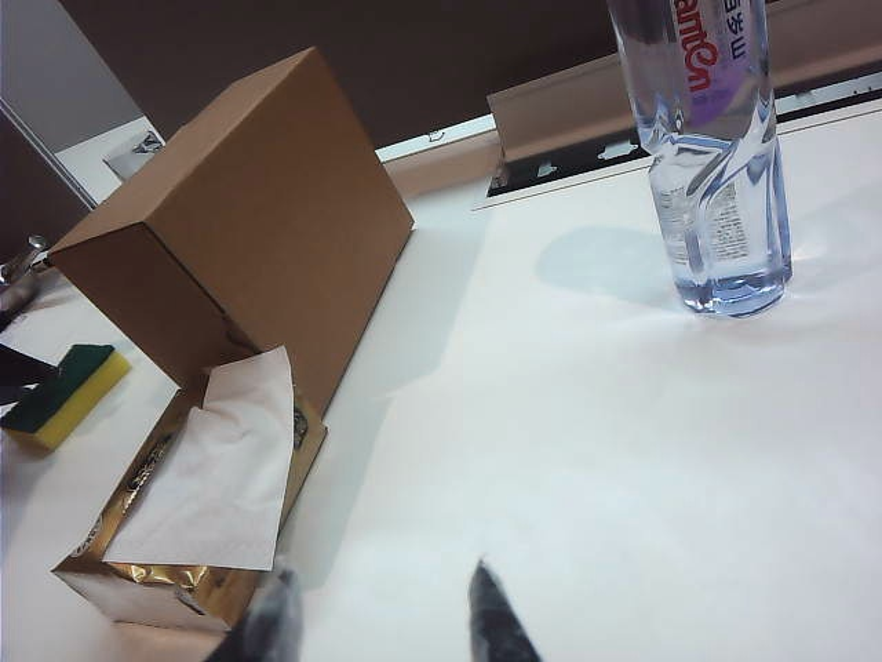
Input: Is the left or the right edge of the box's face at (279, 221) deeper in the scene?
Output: the right edge
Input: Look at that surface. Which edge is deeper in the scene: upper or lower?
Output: the upper edge
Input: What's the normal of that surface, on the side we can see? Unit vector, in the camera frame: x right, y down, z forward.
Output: x=0.87, y=-0.13, z=-0.47
